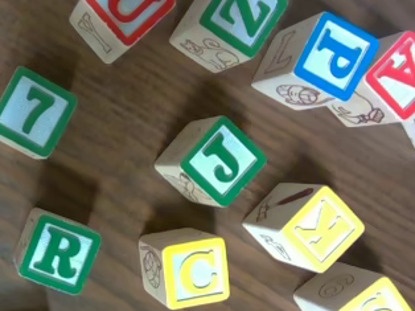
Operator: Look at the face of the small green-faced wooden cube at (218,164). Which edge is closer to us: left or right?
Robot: left
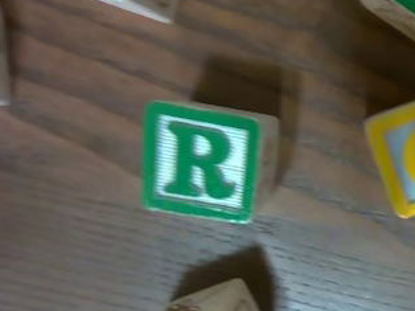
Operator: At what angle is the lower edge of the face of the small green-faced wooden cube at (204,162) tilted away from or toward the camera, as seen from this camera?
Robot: away by 7°
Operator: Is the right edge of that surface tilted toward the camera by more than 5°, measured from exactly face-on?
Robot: yes
